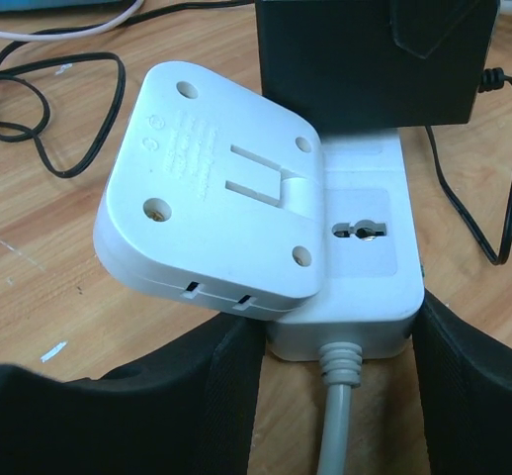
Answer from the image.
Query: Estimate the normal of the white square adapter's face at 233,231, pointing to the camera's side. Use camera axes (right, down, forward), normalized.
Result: x=0.45, y=-0.48, z=-0.75
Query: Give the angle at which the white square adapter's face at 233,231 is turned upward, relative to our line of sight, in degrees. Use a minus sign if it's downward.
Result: 32
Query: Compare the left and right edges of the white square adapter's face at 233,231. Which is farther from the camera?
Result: Right
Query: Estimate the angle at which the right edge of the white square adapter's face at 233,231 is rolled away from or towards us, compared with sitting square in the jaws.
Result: Away by 36°
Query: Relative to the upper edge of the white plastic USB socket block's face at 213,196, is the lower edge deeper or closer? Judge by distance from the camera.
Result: Closer
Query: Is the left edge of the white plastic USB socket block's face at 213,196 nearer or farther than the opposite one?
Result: Nearer
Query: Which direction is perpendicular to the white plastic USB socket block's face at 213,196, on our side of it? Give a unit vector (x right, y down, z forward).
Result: x=0.45, y=-0.48, z=-0.75
